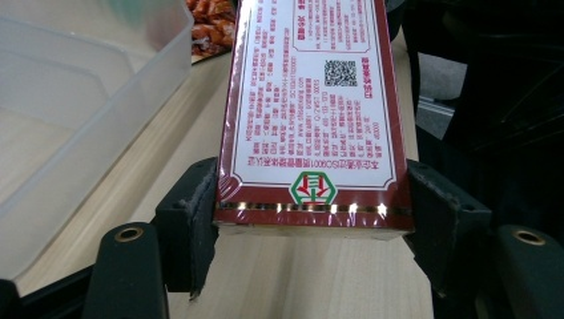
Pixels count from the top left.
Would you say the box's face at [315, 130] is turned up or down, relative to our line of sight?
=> up
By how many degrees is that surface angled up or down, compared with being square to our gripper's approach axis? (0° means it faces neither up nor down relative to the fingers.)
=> 40° up
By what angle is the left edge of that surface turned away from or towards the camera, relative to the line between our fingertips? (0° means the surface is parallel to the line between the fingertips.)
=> 0°
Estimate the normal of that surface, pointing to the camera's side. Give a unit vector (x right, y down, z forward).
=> x=-0.01, y=-0.39, z=-0.92
